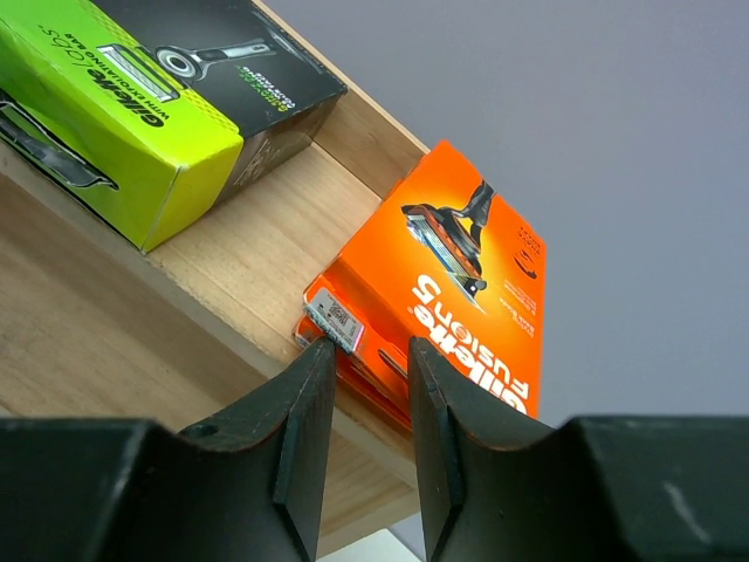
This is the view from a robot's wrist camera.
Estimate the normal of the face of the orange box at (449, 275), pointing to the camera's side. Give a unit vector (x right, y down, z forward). (0.56, -0.55, -0.62)
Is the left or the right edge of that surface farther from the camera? Right.
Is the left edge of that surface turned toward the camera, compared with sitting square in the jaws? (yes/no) Yes.
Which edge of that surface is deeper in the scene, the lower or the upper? Upper.
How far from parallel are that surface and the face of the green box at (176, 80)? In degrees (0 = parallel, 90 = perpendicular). 3°.
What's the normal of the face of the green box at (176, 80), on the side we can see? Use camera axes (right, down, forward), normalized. (0.57, -0.57, -0.59)
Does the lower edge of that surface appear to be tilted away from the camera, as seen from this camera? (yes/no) No.
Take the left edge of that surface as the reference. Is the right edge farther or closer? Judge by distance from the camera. Farther.
